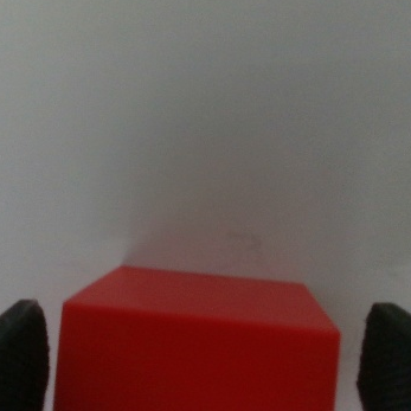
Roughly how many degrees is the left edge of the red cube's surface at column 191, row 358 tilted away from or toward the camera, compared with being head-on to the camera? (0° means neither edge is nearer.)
2° away from the camera

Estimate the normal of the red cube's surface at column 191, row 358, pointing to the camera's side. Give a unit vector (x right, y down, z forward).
(-0.01, -0.02, -1.00)

